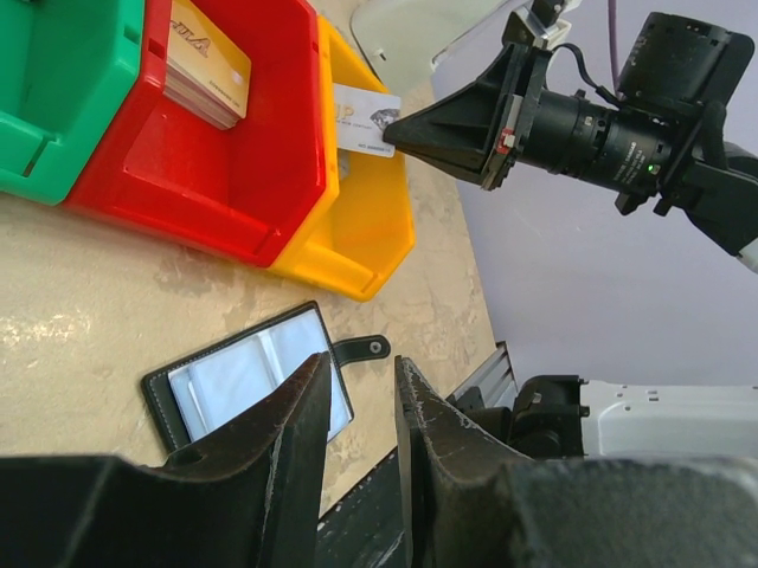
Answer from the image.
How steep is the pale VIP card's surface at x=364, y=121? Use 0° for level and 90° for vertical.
57 deg

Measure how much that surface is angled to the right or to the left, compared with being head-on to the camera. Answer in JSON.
{"direction": "none", "degrees": 0}

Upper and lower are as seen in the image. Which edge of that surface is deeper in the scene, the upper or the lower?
the upper edge

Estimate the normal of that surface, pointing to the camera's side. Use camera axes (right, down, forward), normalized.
[0.03, -0.21, -0.98]

